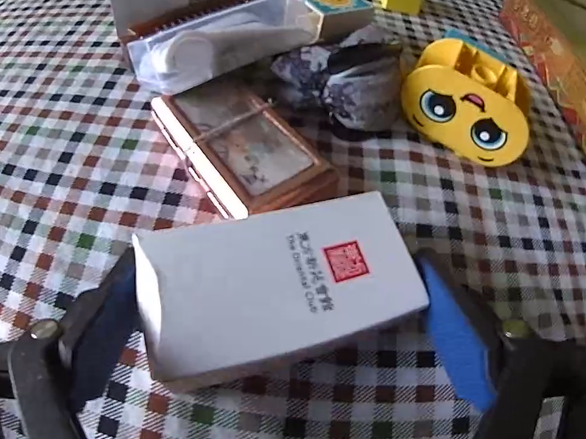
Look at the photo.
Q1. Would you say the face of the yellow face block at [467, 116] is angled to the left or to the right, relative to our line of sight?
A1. to the left

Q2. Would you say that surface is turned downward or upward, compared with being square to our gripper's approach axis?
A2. downward

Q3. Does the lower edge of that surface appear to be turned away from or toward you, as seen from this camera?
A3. away from me

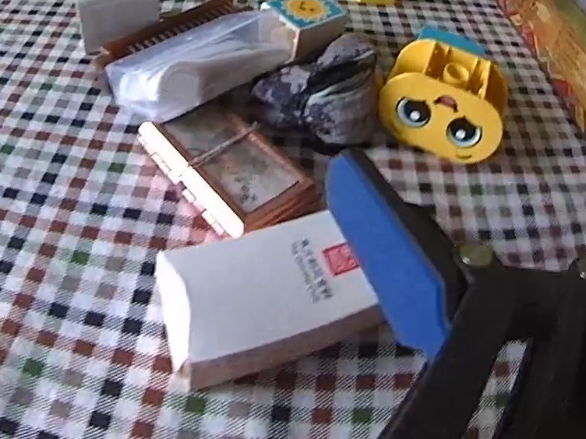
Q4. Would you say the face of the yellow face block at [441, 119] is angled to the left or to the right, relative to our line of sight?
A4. to the left

